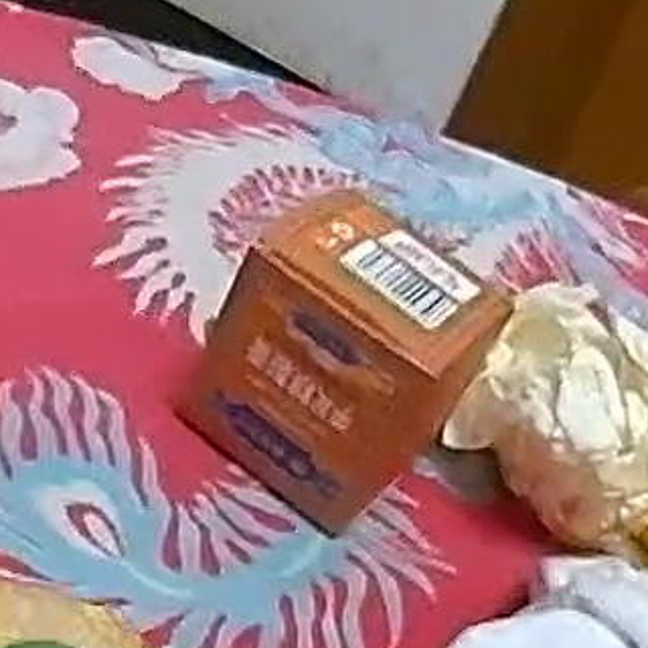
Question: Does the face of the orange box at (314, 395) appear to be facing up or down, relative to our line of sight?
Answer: Down.

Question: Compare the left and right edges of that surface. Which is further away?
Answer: The left edge.

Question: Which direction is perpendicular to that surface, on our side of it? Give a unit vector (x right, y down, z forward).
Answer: x=-0.46, y=0.35, z=-0.82

